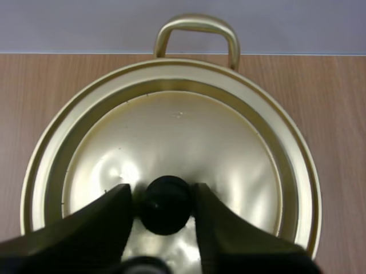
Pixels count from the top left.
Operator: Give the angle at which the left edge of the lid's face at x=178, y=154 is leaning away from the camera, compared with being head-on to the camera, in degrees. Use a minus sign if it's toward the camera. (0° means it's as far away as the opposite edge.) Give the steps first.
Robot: Normal (right, down, forward): (0.00, -0.14, -0.99)
Result: 1
